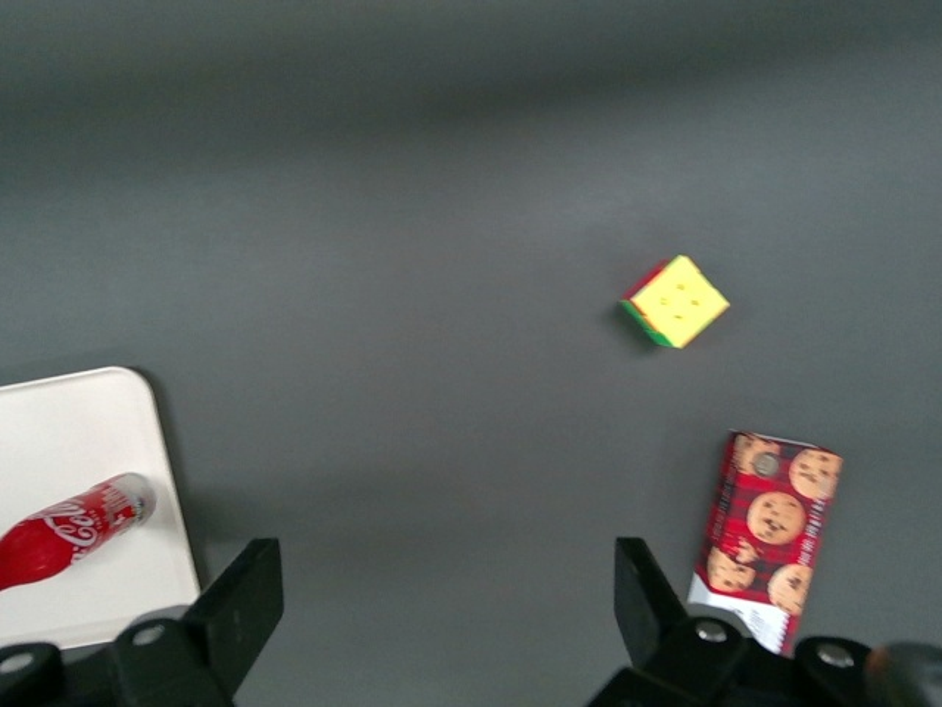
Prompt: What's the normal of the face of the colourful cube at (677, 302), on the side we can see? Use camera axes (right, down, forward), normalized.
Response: [-0.13, 0.09, -0.99]

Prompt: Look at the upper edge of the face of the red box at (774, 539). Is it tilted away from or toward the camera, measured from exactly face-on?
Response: Toward

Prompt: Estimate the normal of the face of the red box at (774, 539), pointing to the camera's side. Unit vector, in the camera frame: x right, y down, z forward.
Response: [-0.04, 0.09, -1.00]

